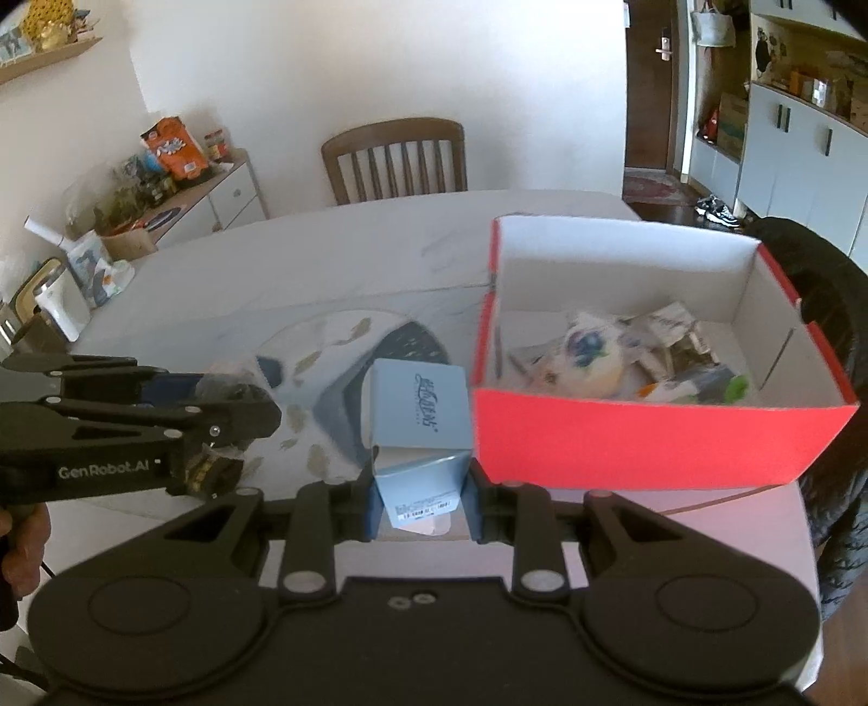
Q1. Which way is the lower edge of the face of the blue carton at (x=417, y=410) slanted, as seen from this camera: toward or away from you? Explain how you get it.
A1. Normal (right, down, forward): [0.27, -0.61, -0.75]
Result: toward

